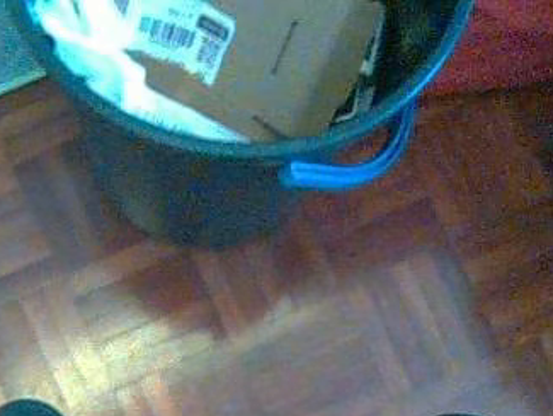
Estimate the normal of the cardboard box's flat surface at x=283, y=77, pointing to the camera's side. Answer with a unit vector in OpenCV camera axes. [-0.49, 0.11, -0.86]
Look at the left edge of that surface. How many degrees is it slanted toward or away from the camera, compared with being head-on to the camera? away by 29°
